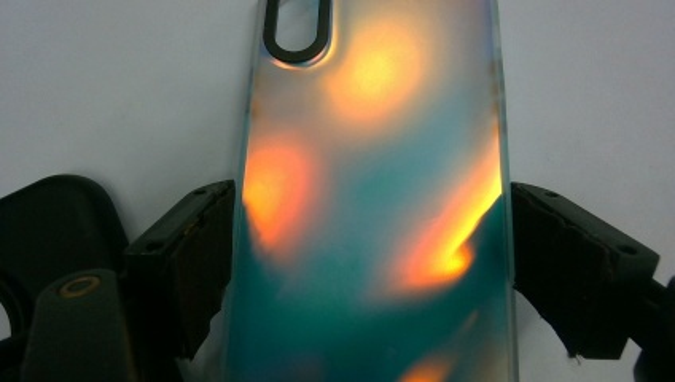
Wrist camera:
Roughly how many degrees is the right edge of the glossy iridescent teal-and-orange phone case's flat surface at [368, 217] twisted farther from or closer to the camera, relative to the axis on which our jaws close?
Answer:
3° closer to the camera
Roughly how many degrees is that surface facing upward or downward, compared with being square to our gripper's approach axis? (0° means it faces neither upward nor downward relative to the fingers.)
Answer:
30° upward
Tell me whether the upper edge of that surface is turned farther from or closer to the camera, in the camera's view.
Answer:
farther from the camera
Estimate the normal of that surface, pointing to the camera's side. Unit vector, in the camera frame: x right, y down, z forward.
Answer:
[-0.05, -0.22, -0.97]
